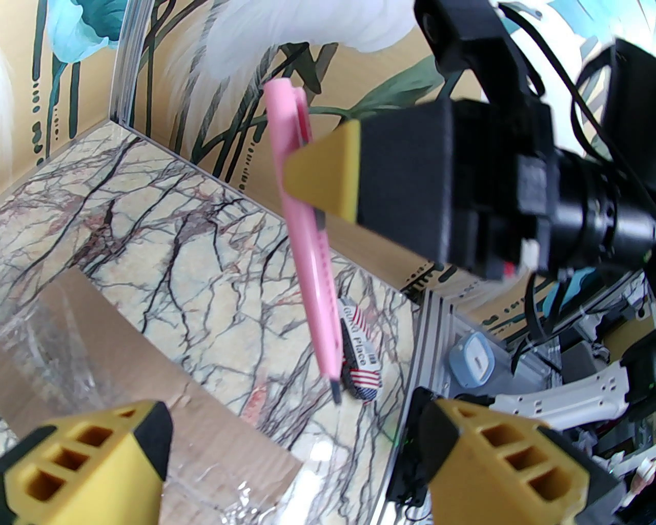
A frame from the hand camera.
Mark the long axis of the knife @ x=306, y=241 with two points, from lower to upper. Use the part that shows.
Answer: x=338, y=403 and x=272, y=79
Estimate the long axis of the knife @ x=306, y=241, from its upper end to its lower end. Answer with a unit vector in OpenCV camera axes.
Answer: x=0.19, y=0.96, z=0.20
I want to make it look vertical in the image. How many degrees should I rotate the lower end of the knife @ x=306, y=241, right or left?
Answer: Turn it 12 deg left
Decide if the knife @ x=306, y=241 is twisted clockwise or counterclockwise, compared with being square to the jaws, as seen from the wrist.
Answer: Counterclockwise
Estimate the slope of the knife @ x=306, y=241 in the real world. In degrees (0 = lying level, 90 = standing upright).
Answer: 35 deg
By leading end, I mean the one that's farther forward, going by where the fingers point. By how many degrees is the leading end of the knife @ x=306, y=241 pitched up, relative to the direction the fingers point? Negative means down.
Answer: 71
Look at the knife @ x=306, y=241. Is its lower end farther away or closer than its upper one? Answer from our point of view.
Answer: Farther away
